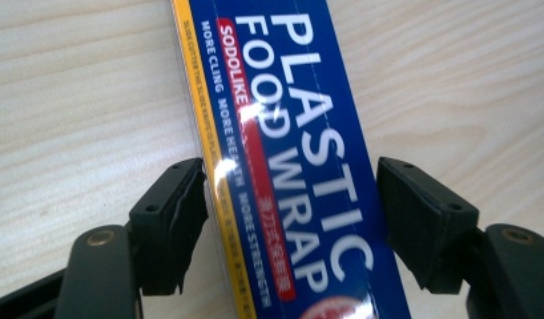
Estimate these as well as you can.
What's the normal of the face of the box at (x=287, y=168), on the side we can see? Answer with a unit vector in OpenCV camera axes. [0.20, -0.16, -0.97]
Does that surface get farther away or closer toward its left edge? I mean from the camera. Closer.
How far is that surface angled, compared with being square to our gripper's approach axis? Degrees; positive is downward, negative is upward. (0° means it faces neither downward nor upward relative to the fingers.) -27
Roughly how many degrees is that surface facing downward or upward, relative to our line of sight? 8 degrees upward.
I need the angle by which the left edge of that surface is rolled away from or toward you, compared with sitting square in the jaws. 10 degrees toward me.
